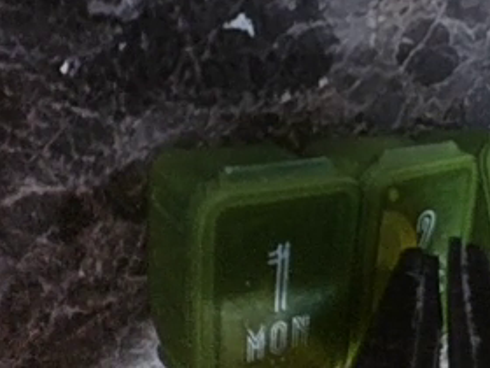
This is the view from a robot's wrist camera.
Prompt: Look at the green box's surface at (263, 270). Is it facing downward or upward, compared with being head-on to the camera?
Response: Downward

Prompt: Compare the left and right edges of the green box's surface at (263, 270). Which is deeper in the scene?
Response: The right edge

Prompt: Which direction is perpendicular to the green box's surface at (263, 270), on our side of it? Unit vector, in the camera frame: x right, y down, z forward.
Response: x=0.42, y=0.30, z=-0.86

